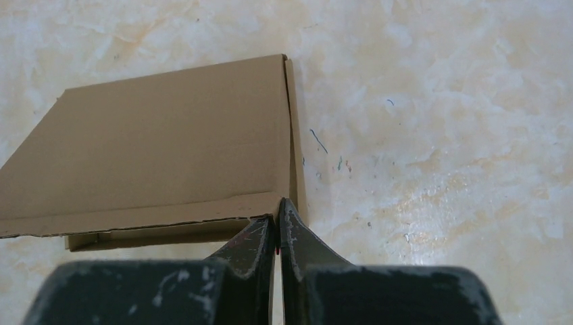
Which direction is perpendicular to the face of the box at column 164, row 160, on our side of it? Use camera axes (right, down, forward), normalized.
[-0.16, -0.64, -0.75]
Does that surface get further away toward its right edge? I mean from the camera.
no
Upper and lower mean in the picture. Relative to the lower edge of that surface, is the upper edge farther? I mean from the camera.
yes
